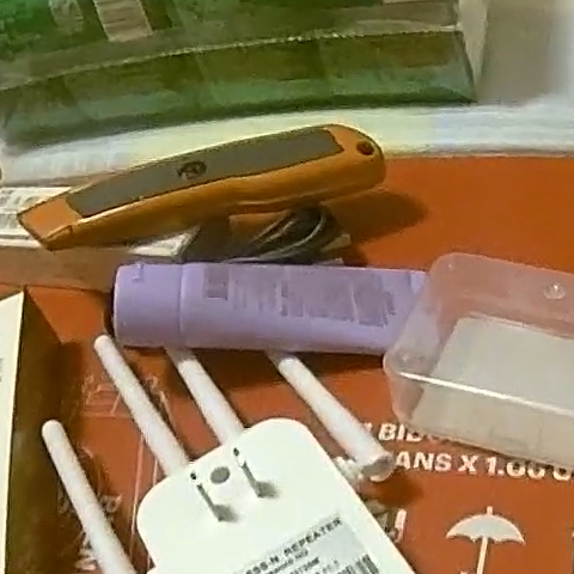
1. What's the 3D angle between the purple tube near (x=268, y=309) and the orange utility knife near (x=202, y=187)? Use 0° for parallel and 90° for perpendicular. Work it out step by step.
Ends: left (x=113, y=306); right (x=423, y=317)
Axis, right to left (right, down, forward): (-0.99, -0.04, -0.14)
Other ends: right (x=383, y=151); left (x=23, y=234)
Other axis, left to right: (0.98, -0.20, -0.05)
Result: 18°
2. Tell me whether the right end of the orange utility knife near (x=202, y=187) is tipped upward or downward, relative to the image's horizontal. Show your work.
Ends: right (x=383, y=151); left (x=23, y=234)
Result: Up
